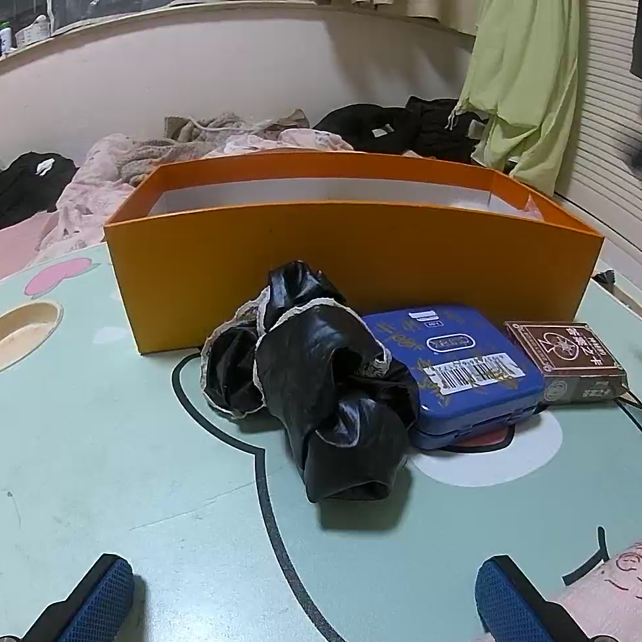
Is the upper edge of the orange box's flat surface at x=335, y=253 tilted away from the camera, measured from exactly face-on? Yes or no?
No.
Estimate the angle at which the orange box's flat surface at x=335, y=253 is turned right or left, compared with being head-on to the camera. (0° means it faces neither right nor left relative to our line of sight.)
10 deg right.
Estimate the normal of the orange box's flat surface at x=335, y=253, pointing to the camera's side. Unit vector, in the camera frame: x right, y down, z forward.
x=0.13, y=0.58, z=-0.80
